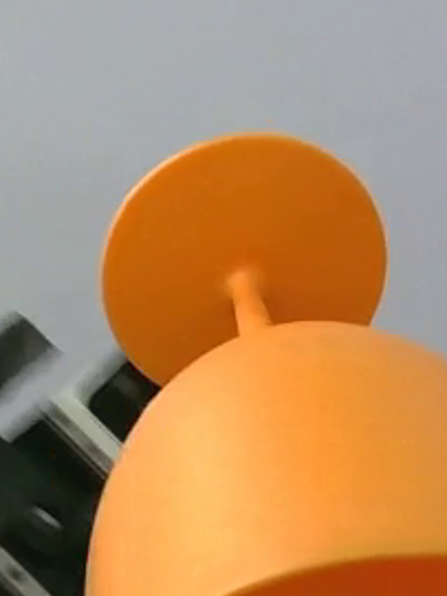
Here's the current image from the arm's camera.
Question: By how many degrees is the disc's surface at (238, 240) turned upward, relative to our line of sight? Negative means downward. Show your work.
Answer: Normal (right, down, forward): [-0.07, 0.12, -0.99]
Result: -4

